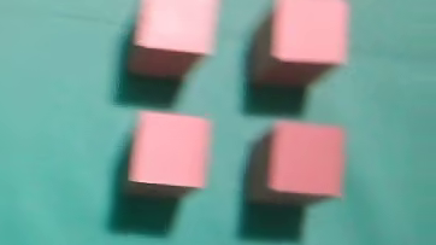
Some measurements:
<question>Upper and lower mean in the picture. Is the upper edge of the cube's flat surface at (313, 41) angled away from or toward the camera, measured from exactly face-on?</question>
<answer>Away.</answer>
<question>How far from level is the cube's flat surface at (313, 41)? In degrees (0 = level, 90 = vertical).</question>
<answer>2 deg.</answer>
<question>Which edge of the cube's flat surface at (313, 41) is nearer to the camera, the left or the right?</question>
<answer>Left.</answer>
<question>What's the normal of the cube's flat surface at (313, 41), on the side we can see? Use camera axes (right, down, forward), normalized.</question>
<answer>(0.27, -0.33, -0.90)</answer>
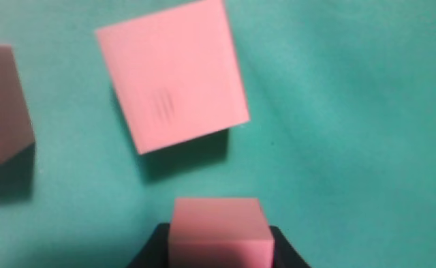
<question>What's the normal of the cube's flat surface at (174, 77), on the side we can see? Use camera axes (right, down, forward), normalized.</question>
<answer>(0.16, 0.21, -0.96)</answer>
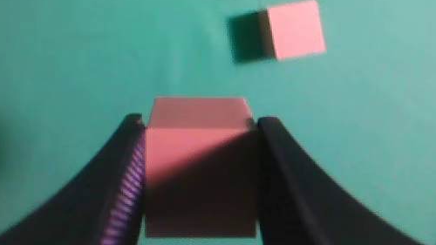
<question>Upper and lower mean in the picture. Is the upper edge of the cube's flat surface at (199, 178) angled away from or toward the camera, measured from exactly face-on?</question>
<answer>Toward.</answer>
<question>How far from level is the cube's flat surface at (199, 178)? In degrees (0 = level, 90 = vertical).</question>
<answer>9 deg.</answer>
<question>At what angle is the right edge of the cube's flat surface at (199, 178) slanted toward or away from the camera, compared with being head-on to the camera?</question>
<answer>1 deg away.</answer>
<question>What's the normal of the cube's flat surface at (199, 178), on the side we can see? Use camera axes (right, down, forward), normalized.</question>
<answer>(0.06, 0.32, -0.94)</answer>
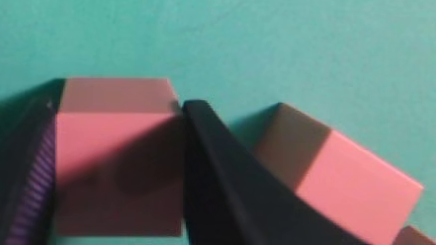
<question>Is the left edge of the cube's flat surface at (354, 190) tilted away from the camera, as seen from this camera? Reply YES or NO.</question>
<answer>NO</answer>
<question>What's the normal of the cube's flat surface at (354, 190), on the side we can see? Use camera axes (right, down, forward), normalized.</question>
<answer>(0.27, 0.26, -0.93)</answer>
